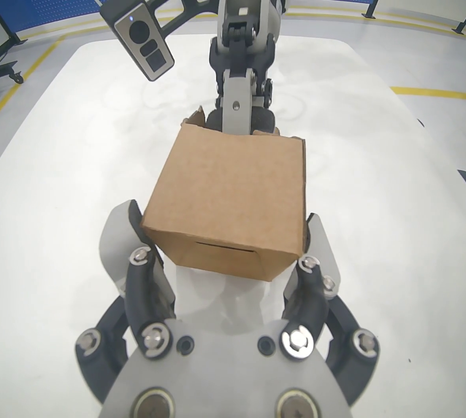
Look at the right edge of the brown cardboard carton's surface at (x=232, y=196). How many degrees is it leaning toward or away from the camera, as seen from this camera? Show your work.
Normal (right, down, forward): [0.02, -0.49, -0.87]
Result: 1° away
